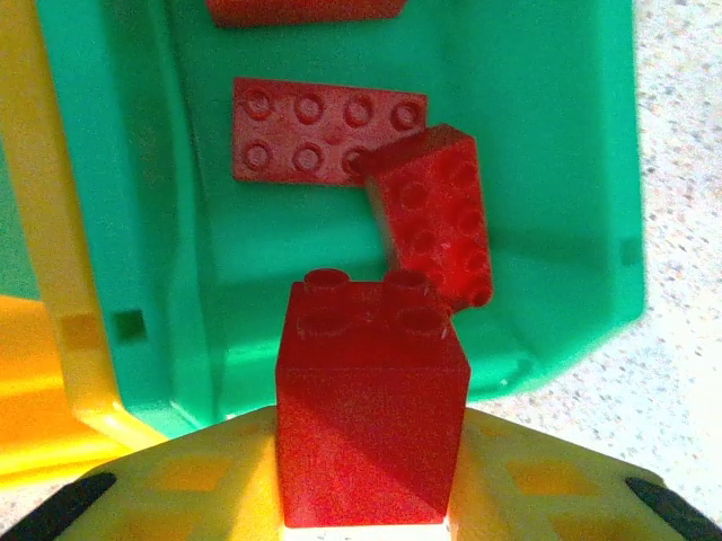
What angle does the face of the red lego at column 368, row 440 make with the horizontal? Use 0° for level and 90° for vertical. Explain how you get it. Normal (right, down, forward): x=0.04, y=0.36, z=-0.93
Up: x=0.19, y=0.14, z=-0.97
Result: 15°
